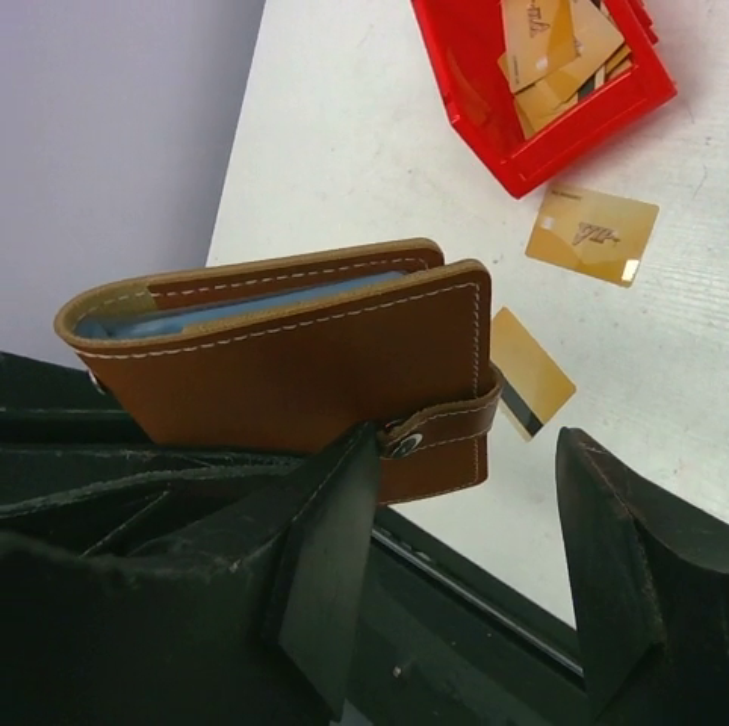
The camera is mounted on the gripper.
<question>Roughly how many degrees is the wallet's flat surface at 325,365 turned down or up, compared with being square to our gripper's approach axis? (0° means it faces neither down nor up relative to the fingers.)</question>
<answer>Down by 5°</answer>
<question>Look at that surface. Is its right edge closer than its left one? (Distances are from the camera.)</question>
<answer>No</answer>
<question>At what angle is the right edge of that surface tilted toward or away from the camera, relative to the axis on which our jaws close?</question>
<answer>Away by 14°</answer>
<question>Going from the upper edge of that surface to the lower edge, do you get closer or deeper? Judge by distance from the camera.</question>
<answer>Deeper</answer>
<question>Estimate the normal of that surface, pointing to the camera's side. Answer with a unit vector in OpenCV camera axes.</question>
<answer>x=0.12, y=0.80, z=-0.59</answer>
